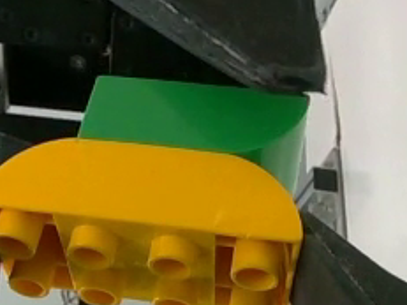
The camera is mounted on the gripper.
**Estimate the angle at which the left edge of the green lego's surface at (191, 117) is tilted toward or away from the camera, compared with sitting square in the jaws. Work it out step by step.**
Normal (right, down, forward): (0.05, -0.72, -0.69)
Line between the fingertips: (1.00, -0.01, 0.04)
Result: 1 degree toward

